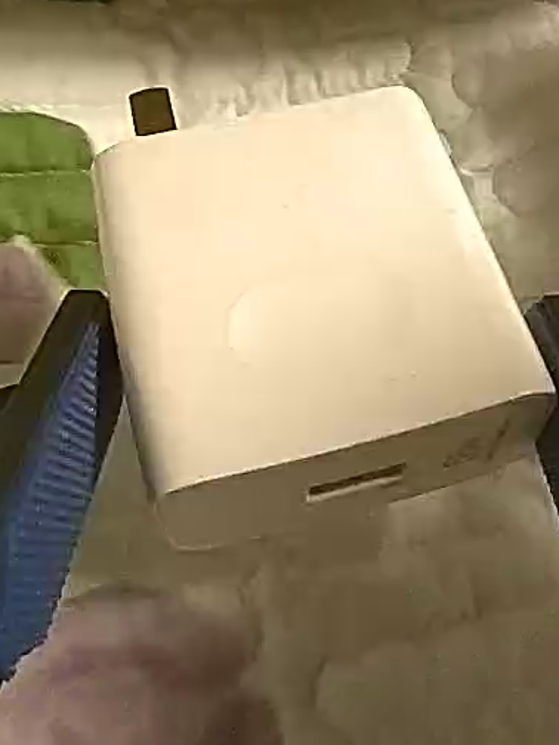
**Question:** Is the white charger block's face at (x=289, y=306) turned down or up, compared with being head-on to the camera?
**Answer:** up

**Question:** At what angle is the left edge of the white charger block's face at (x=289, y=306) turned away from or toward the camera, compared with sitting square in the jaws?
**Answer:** 0 degrees

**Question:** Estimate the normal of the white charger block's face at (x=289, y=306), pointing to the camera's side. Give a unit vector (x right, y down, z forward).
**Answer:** (-0.03, -0.43, -0.90)

